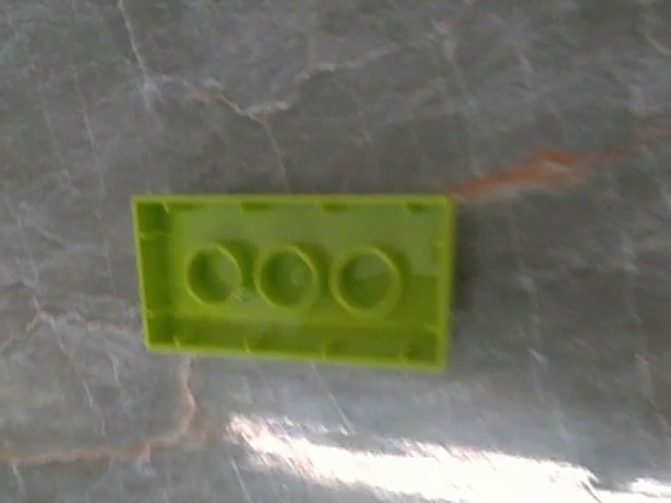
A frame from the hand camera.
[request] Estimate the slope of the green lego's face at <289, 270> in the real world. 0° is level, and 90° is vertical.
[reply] 1°
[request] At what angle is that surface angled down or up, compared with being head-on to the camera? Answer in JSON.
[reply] {"direction": "down", "degrees": 9}
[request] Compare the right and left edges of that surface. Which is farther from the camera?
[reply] Left
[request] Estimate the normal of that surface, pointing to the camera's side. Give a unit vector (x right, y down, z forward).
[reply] (-0.31, 0.12, -0.94)
